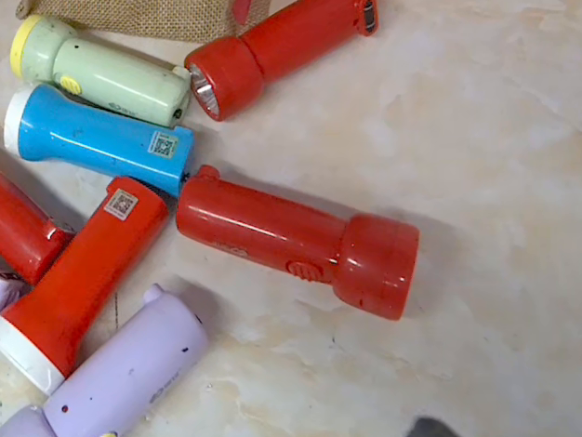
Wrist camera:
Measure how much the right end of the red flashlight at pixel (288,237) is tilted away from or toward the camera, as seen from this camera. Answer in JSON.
{"direction": "toward", "degrees": 9}
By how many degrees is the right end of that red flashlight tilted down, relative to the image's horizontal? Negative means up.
20
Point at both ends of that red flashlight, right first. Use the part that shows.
(412,281) and (179,198)
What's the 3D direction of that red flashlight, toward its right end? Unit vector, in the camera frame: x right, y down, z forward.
[0.94, 0.29, -0.16]
